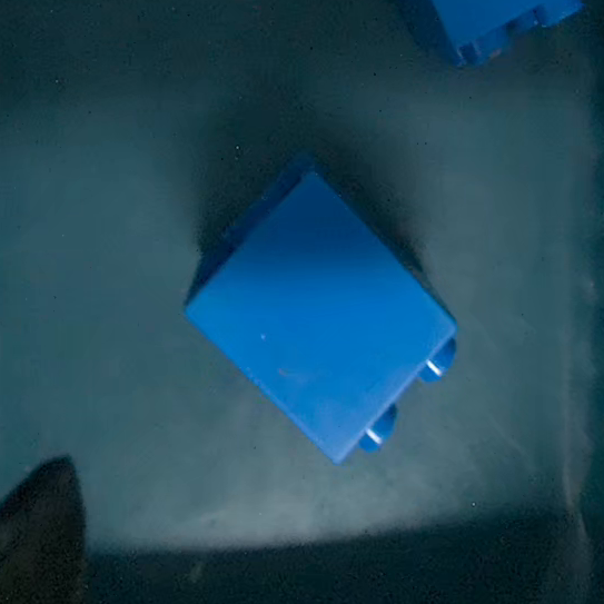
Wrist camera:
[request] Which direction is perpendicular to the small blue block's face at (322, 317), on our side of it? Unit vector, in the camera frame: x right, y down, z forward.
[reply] (0.02, 0.29, -0.96)
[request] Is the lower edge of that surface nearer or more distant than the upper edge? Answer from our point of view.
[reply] More distant.
